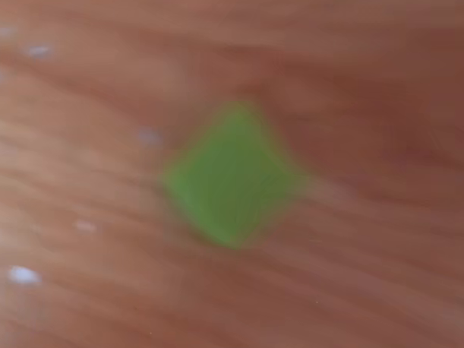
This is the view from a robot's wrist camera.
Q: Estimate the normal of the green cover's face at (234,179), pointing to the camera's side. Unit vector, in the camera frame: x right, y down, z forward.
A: x=0.22, y=0.00, z=-0.98
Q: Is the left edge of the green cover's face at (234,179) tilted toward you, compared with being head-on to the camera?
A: yes
